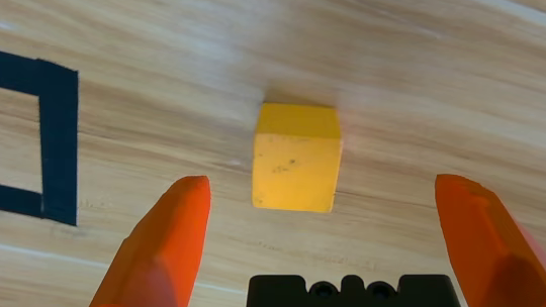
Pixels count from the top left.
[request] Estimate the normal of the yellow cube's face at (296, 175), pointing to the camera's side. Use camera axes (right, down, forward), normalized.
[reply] (-0.05, 0.45, -0.89)
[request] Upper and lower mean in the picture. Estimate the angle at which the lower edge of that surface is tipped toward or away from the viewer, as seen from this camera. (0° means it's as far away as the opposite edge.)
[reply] Away by 30 degrees.
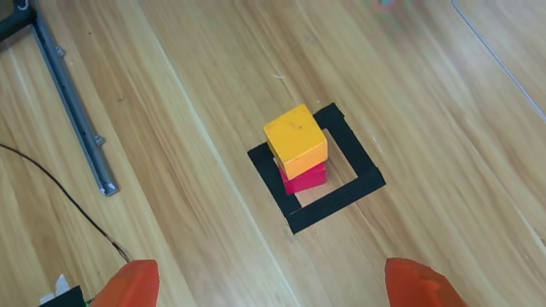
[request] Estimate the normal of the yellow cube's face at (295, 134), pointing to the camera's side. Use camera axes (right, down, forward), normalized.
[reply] (-0.15, -0.39, -0.91)
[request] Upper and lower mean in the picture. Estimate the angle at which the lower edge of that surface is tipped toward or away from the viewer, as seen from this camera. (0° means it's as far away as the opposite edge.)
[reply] Toward by 26 degrees.
